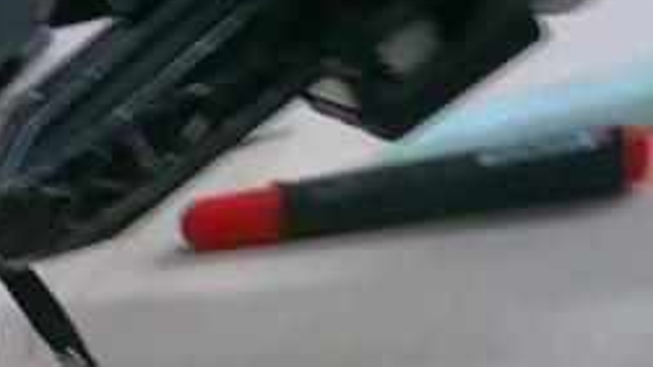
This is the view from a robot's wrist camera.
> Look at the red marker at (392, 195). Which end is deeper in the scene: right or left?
left
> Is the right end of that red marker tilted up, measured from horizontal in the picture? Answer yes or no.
yes
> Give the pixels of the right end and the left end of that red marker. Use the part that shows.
(651, 154) and (180, 229)
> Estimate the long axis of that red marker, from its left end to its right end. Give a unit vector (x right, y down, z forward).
[0.96, -0.12, -0.24]
